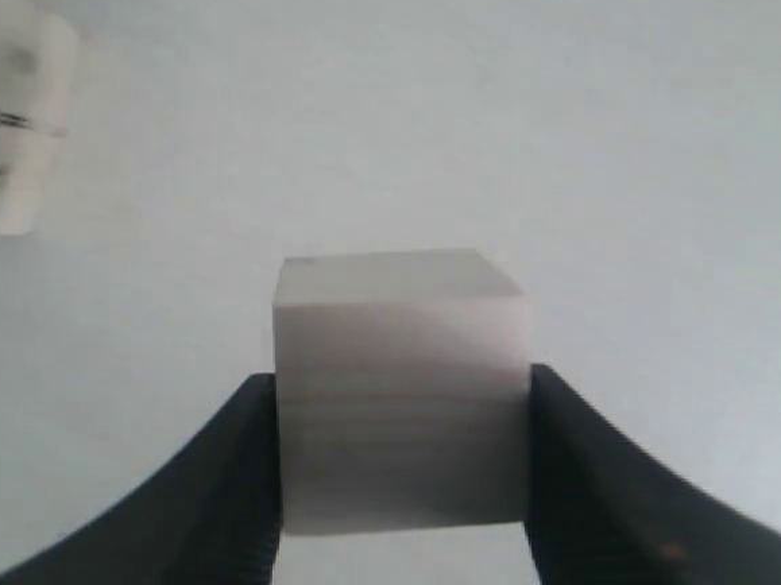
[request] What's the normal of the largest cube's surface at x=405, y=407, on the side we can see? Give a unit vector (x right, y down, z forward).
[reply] x=0.09, y=0.17, z=-0.98
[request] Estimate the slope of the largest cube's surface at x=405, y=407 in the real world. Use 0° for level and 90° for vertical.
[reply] 2 deg
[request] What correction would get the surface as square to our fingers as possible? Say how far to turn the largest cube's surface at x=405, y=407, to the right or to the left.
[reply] Turn it 4 deg left
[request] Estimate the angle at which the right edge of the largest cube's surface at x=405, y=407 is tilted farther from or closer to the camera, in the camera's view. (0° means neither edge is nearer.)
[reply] 7 deg farther
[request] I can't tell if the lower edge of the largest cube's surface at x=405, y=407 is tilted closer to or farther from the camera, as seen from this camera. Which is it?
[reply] Farther
